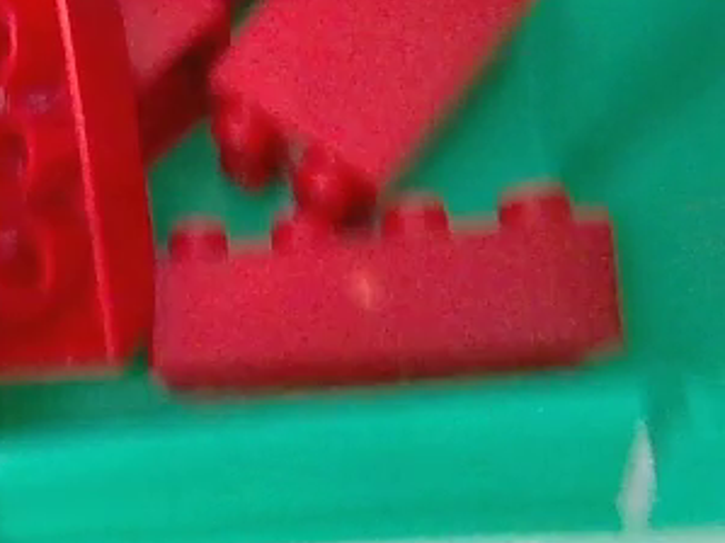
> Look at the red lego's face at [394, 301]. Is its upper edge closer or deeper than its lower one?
Deeper.
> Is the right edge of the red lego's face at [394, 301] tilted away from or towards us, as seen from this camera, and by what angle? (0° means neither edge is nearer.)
Away from us by 4 deg.
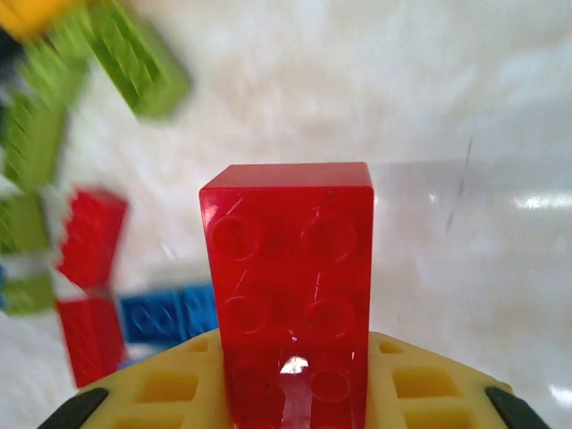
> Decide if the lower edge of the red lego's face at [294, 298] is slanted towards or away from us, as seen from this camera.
Away from us.
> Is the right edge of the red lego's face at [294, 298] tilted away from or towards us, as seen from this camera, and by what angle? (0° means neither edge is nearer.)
Towards us by 8 deg.
